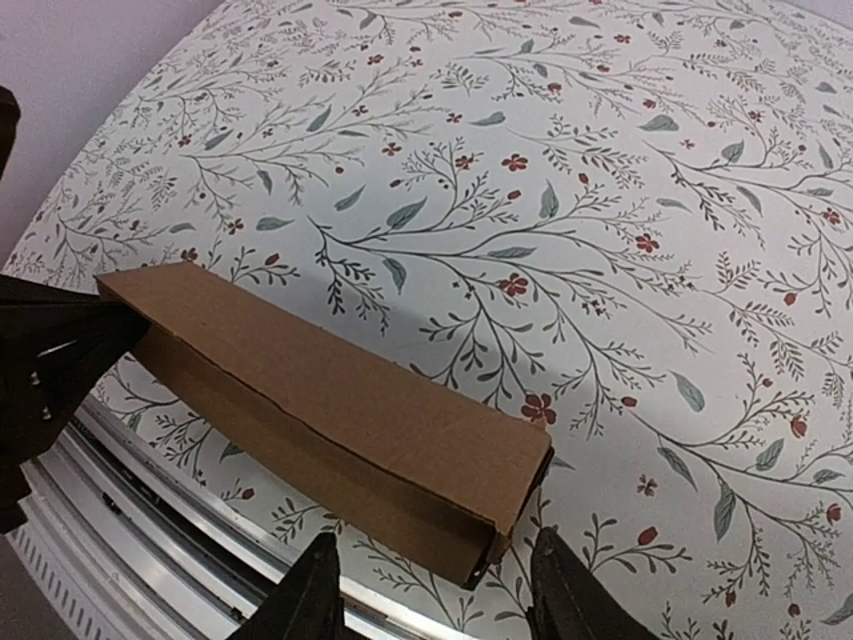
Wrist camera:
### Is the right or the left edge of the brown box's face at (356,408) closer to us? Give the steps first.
Normal (right, down, forward): (0.21, -0.89, -0.40)
Result: Left.

